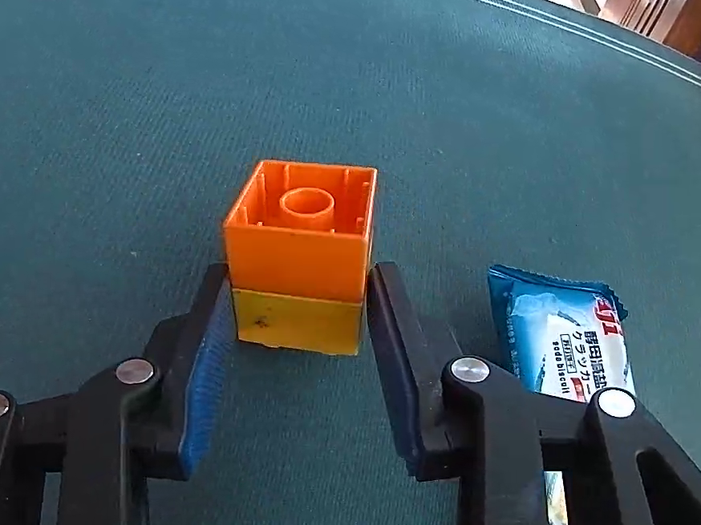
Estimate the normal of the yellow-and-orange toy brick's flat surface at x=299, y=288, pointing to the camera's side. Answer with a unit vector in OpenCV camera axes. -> x=-0.04, y=0.54, z=-0.84
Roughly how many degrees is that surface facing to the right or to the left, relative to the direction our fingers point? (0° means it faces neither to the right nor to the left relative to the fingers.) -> left by 7 degrees
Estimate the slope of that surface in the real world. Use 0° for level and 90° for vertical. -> 63 degrees
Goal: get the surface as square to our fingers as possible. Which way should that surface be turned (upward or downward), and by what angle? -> turn it up by 5 degrees
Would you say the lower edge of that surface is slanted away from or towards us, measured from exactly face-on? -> away
